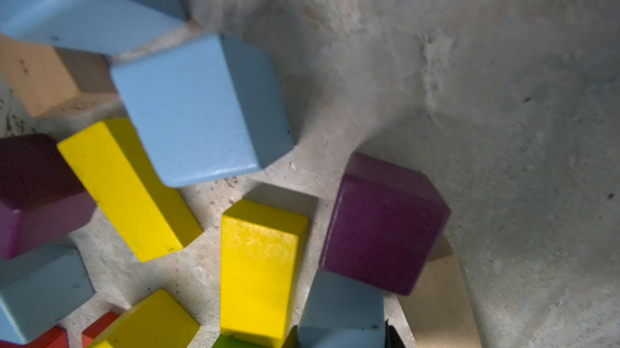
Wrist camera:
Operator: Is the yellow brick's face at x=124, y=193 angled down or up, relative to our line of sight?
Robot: Down
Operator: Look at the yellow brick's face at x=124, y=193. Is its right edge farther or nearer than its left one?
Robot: Nearer
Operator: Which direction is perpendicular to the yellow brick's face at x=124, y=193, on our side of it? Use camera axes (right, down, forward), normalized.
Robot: x=-0.21, y=0.27, z=-0.94
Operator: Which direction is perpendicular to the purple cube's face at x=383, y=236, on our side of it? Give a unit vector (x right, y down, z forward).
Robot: x=-0.23, y=0.28, z=-0.93
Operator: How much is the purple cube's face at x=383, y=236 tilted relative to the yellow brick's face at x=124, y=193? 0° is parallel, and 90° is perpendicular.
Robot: 1 deg
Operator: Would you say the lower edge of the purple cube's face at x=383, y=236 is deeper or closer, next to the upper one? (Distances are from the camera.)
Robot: Deeper
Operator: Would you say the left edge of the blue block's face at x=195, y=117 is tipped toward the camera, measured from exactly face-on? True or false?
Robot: False
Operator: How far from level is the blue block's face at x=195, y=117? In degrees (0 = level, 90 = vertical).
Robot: 1 deg
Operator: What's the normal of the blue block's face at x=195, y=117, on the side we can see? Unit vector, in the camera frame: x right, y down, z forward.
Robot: x=-0.23, y=0.26, z=-0.94
